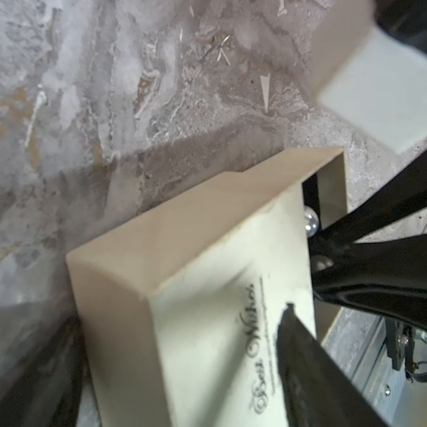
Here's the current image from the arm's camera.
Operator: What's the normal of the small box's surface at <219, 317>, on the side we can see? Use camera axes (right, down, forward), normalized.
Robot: [0.77, 0.09, -0.63]
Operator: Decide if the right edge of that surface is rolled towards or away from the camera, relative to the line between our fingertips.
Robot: Away from the camera
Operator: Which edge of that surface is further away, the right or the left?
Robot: The right edge
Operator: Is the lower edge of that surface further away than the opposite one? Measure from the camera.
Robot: Yes
